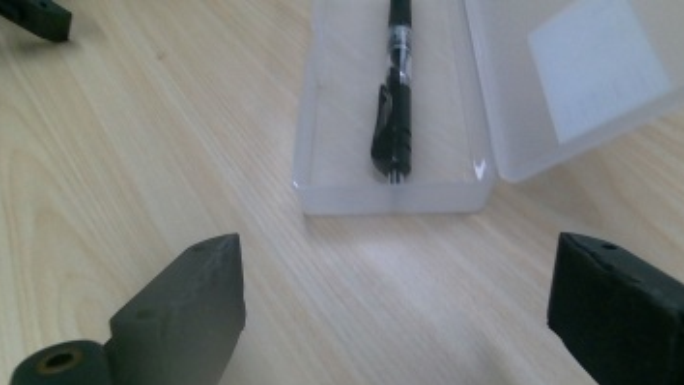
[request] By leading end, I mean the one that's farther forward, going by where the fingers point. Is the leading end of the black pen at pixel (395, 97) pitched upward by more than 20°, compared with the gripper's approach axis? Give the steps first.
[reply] Ends: upper (403, 0); lower (387, 182)
Axis, lower to upper (right, down, forward): x=0.13, y=-0.82, z=0.55
Fingers: x=0.04, y=-0.22, z=0.98
Result: yes
